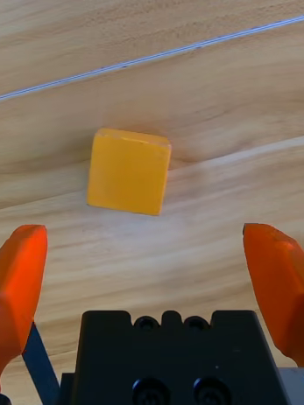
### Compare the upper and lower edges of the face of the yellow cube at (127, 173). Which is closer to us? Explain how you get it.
Normal (right, down, forward): [0.06, 0.27, -0.96]
Result: the upper edge

